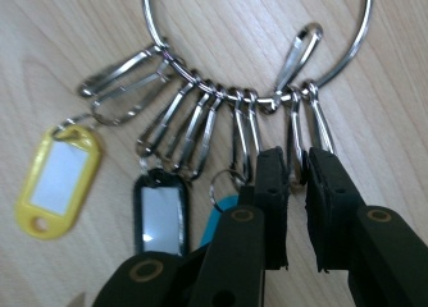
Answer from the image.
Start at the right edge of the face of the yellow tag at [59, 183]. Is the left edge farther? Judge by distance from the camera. Yes
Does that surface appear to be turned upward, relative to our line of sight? No
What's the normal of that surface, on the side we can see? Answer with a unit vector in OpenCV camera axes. [-0.11, 0.10, -0.99]
